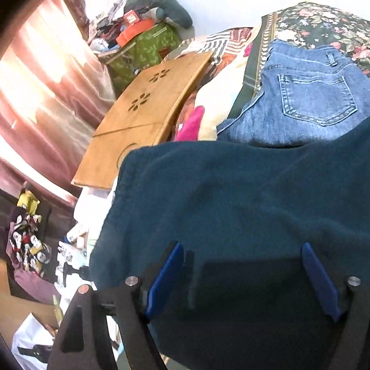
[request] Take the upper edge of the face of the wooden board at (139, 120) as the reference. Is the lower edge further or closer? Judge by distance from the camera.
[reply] Closer.
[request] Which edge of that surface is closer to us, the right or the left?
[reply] Right.
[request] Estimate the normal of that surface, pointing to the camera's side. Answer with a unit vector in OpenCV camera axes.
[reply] x=-0.46, y=-0.42, z=-0.78
